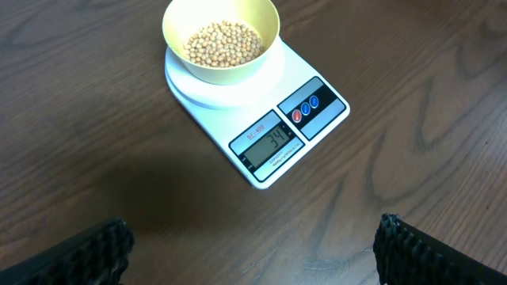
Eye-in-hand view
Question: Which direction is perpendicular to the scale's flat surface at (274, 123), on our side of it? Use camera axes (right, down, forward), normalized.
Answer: (0.10, -0.31, -0.95)

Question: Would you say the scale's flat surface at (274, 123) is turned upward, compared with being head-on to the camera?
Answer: Yep

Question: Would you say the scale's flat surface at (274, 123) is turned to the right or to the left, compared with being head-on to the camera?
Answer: To the right

